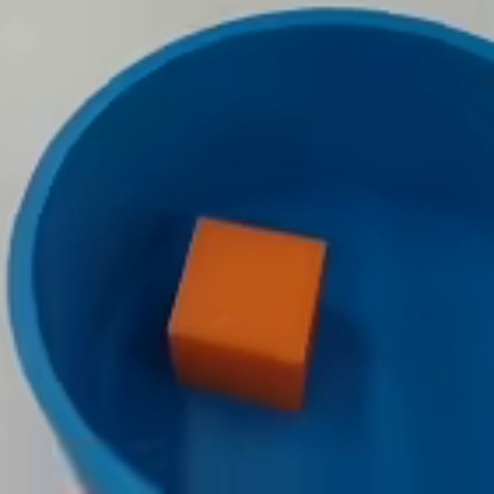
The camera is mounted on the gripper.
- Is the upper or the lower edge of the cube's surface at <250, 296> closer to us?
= lower
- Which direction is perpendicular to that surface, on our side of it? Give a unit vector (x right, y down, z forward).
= x=-0.07, y=-0.50, z=-0.86
